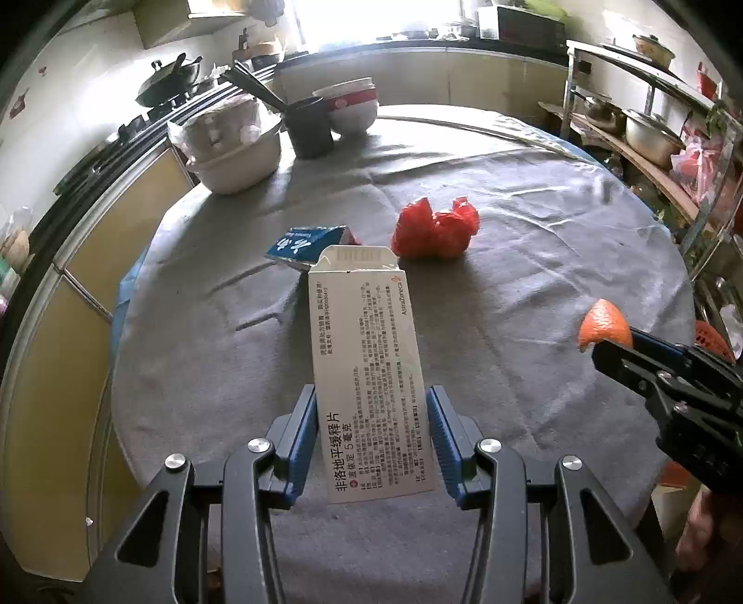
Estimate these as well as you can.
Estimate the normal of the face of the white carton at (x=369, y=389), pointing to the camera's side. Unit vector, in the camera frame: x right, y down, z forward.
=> x=0.14, y=-0.37, z=-0.92
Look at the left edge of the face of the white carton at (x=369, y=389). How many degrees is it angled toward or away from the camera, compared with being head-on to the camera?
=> Toward by 8°
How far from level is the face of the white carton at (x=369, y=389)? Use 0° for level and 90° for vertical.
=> 22°
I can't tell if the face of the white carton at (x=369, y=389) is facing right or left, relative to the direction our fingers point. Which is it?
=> Right
